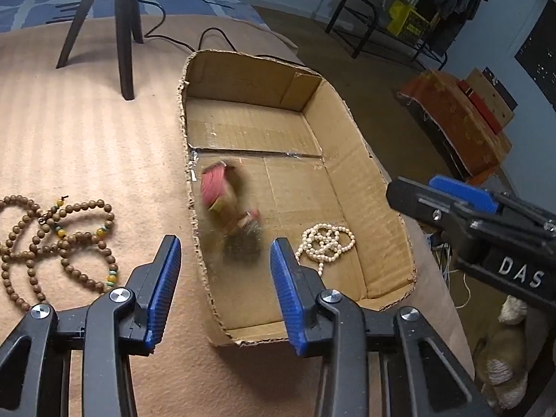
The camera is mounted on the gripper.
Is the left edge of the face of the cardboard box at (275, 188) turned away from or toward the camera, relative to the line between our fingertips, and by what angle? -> 15° toward the camera
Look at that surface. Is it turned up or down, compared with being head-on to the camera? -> up
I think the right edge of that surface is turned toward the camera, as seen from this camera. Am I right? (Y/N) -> N
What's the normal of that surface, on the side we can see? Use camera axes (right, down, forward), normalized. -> x=0.43, y=-0.46, z=-0.78
